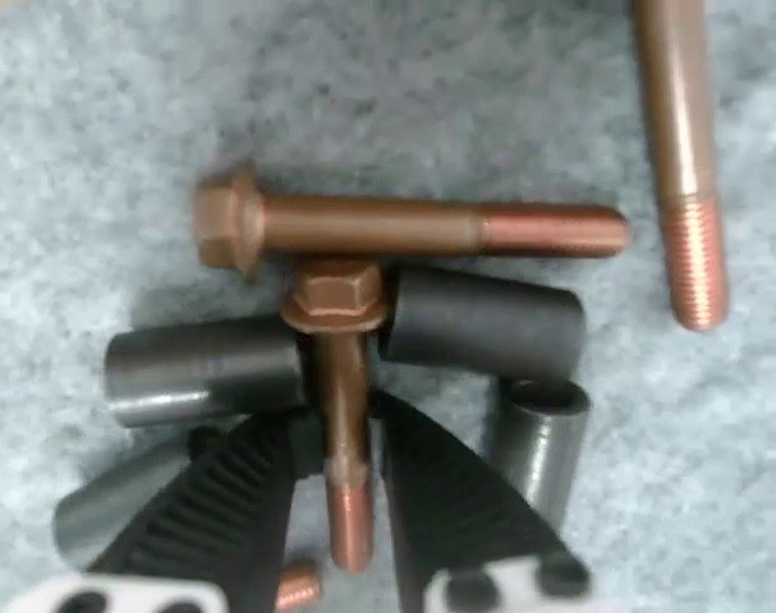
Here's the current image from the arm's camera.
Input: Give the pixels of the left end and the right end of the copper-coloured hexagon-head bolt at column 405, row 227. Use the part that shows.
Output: column 193, row 223 and column 629, row 231
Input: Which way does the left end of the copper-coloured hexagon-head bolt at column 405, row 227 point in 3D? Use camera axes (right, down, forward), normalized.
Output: [-0.98, 0.00, -0.18]
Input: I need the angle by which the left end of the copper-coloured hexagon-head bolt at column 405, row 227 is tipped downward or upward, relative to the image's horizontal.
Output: Up by 1°
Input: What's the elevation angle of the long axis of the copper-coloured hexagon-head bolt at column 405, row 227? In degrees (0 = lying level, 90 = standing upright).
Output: 5°
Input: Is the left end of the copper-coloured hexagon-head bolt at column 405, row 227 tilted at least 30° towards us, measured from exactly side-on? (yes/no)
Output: No
